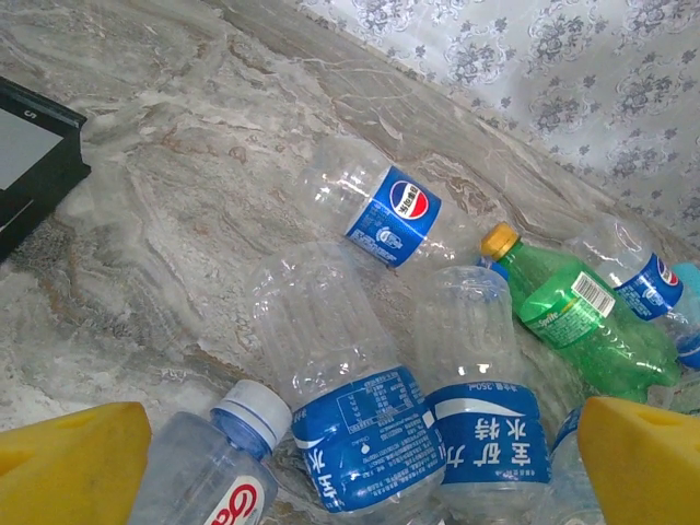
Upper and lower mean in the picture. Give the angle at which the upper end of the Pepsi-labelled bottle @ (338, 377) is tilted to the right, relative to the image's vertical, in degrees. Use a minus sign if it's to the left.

-22

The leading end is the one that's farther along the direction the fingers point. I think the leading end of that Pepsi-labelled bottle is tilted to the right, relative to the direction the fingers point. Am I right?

No

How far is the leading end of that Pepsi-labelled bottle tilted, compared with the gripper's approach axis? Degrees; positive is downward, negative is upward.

-36

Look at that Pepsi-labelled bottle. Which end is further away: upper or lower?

The upper end

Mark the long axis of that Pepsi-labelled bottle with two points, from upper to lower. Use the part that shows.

(286, 250) and (397, 521)

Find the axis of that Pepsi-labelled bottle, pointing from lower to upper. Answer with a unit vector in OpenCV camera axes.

(-0.39, -0.80, 0.46)

